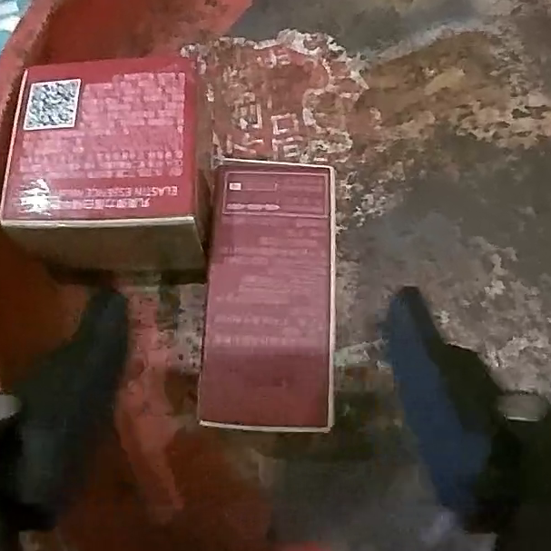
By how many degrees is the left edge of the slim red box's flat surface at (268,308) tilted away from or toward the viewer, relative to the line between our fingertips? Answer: 4° away
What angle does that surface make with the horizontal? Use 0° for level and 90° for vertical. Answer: 0°
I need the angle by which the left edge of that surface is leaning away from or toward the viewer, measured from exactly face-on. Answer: 2° away
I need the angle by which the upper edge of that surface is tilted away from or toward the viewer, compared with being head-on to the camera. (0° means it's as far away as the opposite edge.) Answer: 12° away
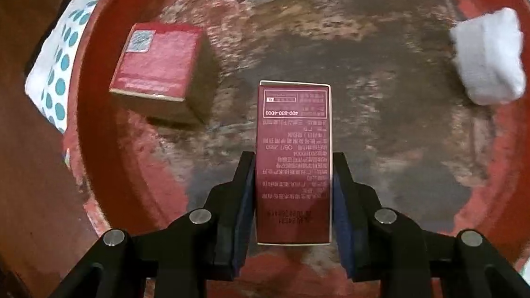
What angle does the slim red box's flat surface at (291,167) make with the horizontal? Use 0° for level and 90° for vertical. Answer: 11°
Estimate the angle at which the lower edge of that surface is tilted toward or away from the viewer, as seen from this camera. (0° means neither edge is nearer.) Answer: 1° toward
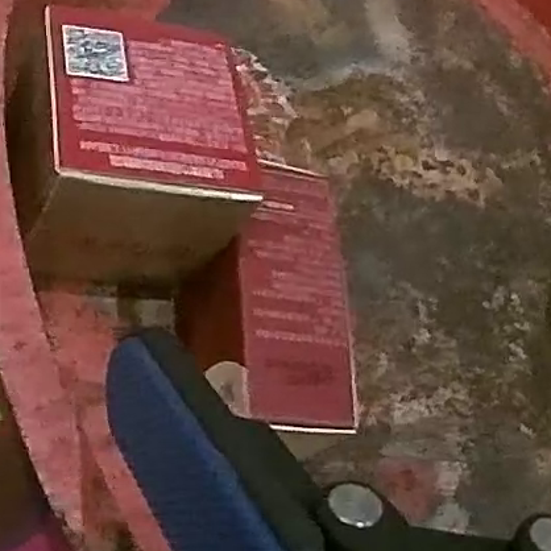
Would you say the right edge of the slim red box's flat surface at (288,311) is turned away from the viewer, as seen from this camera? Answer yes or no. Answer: yes
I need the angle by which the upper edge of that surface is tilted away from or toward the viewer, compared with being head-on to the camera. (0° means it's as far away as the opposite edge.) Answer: 27° away
